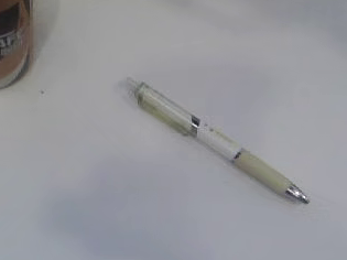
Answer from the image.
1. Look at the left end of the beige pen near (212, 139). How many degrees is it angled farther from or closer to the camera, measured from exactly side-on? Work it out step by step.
Ends: left (124, 83); right (309, 201)
Axis, right to left (right, down, forward): x=-0.82, y=-0.57, z=0.09
Result: farther by 1 deg
